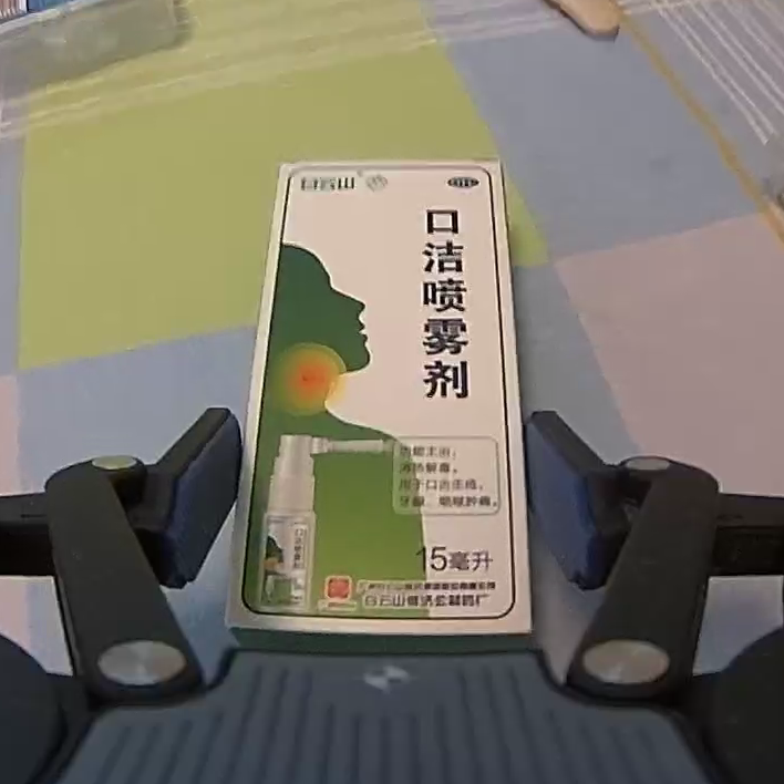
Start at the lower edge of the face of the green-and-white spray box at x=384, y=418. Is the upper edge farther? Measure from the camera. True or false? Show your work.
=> Normal (right, down, forward): (-0.04, -0.43, -0.90)
Result: true
